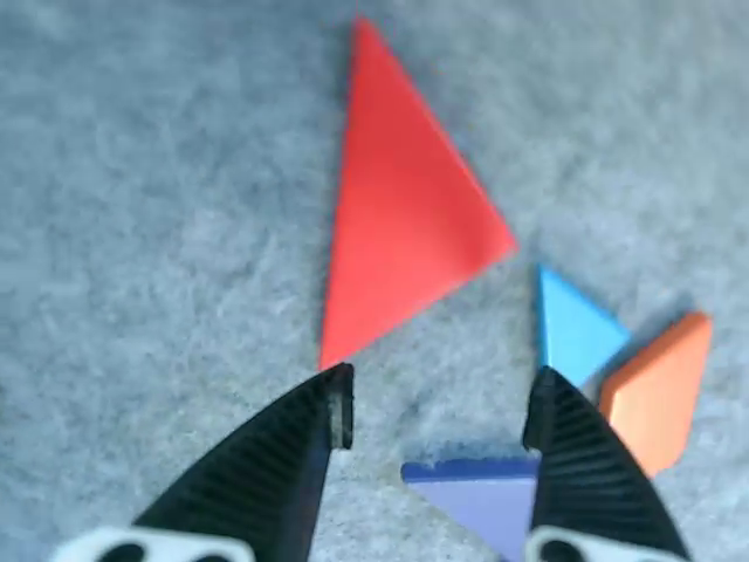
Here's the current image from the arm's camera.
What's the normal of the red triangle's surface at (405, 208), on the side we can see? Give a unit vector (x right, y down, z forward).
(-0.03, 0.35, -0.94)
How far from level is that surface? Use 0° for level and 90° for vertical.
1 degree
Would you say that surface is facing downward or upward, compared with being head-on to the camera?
Down
